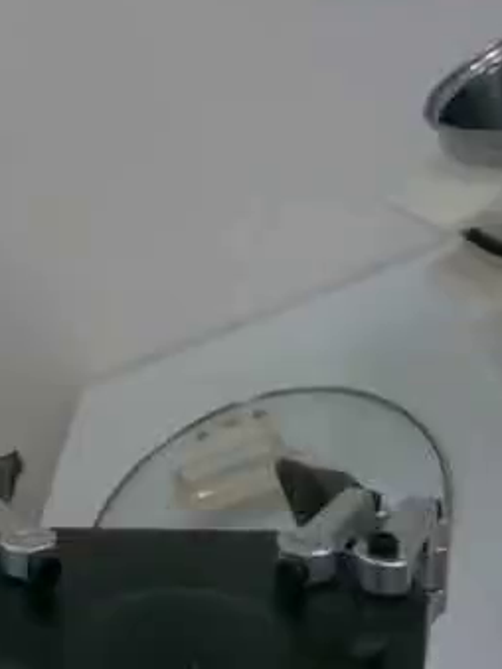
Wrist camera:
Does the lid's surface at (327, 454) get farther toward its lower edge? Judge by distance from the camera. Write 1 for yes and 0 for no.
0
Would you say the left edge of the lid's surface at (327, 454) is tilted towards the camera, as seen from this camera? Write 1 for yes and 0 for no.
0
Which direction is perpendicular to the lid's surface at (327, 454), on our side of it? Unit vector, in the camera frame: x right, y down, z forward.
[-0.36, -0.82, -0.45]
